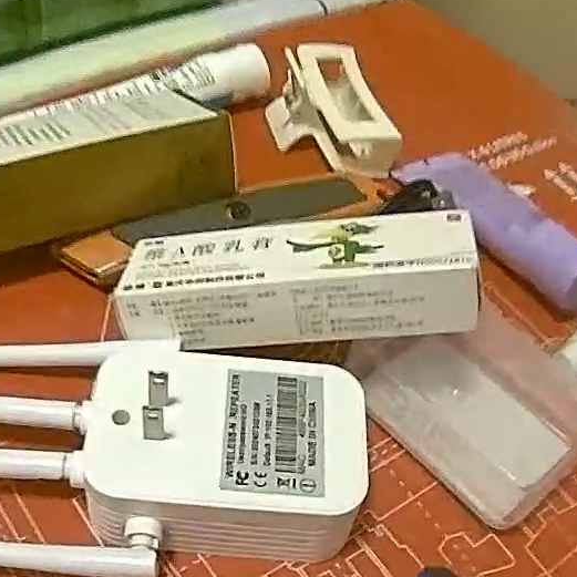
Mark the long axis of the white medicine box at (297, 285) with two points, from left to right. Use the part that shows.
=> (113, 302) and (481, 271)
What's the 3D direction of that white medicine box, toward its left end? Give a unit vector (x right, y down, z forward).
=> (-0.98, 0.08, 0.15)
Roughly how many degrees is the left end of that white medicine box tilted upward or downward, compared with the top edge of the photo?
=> 5 degrees down
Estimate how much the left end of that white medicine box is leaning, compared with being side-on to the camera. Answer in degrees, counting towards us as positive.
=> -9
